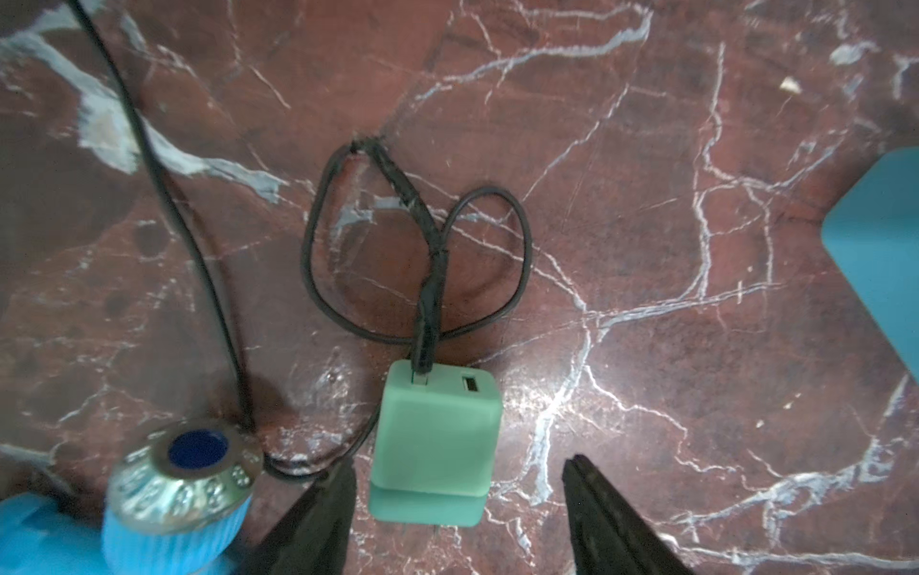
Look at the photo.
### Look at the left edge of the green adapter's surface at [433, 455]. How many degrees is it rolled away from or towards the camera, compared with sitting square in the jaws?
towards by 6°

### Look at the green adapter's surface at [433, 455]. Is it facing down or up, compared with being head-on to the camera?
down

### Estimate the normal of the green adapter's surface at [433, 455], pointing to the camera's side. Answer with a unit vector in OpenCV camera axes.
x=0.10, y=0.17, z=-0.98

